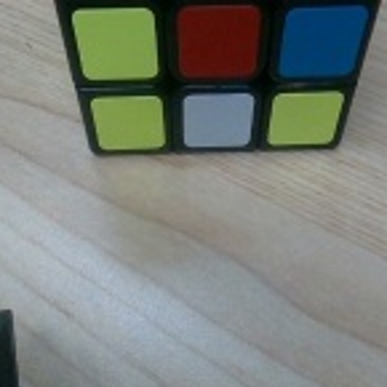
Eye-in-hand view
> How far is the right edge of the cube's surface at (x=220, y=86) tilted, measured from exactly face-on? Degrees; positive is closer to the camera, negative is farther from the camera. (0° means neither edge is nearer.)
-4
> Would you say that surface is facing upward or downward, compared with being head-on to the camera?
Down.
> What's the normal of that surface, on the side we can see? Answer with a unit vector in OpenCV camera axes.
x=0.03, y=0.71, z=-0.71
